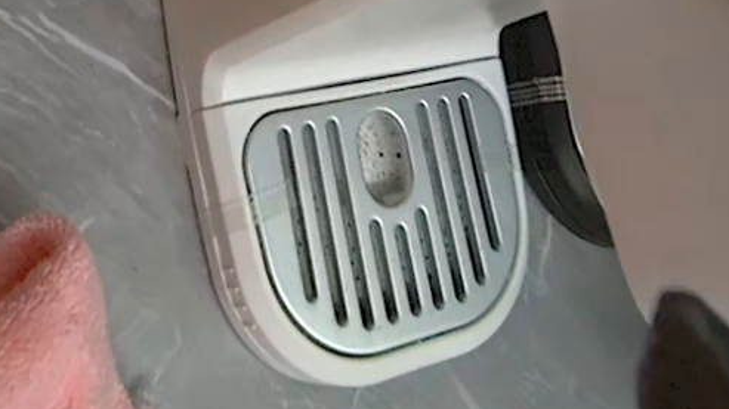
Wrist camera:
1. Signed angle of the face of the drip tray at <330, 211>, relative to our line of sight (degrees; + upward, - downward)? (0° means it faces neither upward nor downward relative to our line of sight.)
3
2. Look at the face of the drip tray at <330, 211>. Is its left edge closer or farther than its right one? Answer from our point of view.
closer
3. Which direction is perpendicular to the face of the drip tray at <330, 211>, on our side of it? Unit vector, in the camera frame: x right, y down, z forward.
(0.56, -0.06, -0.83)
